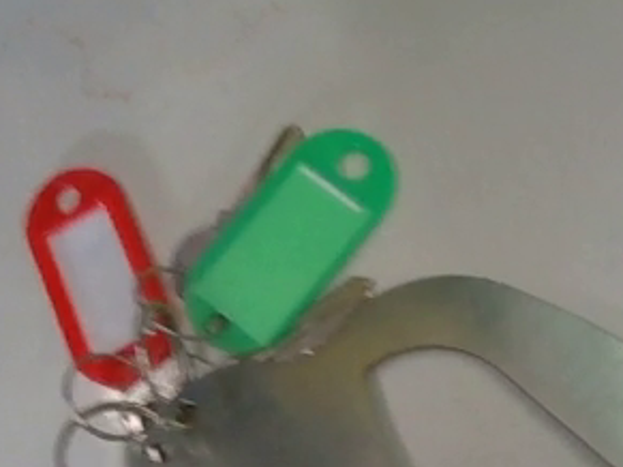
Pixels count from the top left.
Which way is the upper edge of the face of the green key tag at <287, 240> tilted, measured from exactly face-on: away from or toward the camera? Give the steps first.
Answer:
Normal (right, down, forward): x=-0.15, y=-0.38, z=-0.91
Result: Away.
